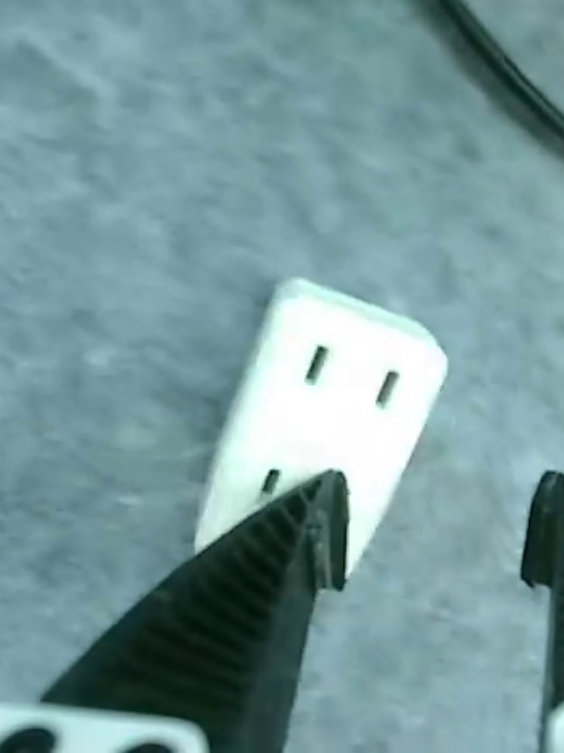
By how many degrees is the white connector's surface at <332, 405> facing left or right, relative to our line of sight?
1° left

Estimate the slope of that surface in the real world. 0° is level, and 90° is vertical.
11°

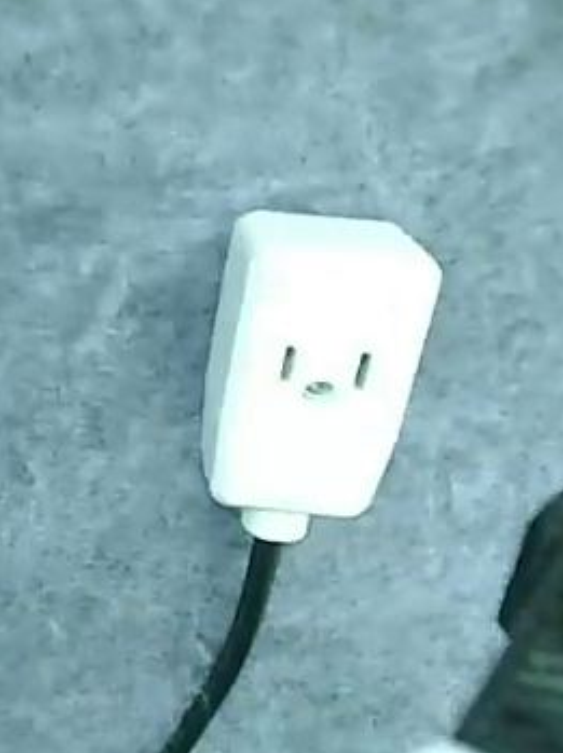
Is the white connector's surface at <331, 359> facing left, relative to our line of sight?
No

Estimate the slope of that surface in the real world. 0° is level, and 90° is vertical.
4°

